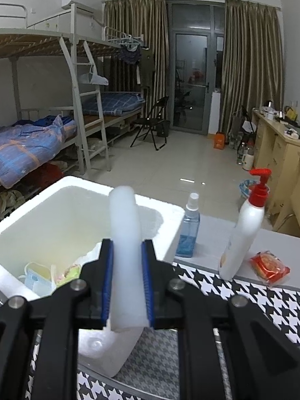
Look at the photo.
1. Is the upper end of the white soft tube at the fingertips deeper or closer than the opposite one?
deeper
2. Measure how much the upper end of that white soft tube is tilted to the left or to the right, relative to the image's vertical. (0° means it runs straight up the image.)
2° to the left
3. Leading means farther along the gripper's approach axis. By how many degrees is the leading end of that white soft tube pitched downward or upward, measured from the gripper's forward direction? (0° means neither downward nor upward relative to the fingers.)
28° upward
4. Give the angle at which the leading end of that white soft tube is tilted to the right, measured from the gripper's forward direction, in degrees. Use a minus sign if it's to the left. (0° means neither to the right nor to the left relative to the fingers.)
-2
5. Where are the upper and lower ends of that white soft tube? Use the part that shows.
column 124, row 186 and column 129, row 331
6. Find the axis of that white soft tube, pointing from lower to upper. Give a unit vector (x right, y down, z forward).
x=-0.11, y=-0.71, z=0.70
